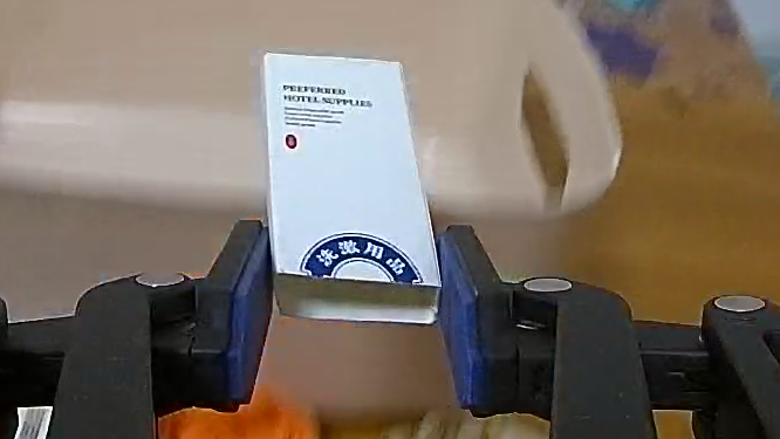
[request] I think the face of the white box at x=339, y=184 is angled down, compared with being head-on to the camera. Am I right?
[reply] No
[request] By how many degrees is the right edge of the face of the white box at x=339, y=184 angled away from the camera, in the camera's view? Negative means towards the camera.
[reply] 3
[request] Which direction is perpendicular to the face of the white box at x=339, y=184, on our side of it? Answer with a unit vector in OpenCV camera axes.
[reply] (0.08, -0.67, -0.73)
